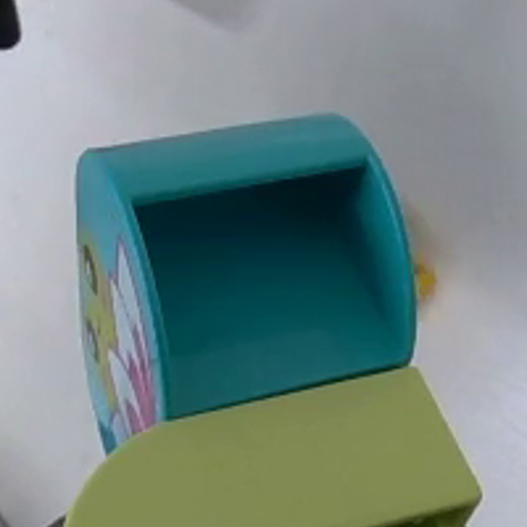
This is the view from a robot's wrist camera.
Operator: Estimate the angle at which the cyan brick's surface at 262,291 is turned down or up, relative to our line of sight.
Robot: up by 31 degrees
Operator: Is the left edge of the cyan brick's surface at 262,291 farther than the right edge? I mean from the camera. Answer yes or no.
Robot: no
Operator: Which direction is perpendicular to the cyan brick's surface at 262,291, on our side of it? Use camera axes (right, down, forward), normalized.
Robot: [0.16, -0.53, -0.83]
